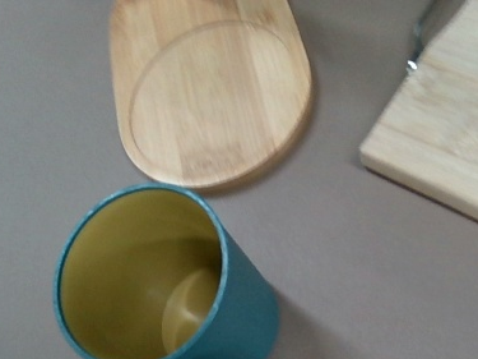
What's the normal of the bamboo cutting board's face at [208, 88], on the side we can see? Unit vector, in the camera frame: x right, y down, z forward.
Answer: (-0.32, -0.48, -0.82)
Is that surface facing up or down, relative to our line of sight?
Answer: up
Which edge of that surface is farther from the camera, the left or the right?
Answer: left
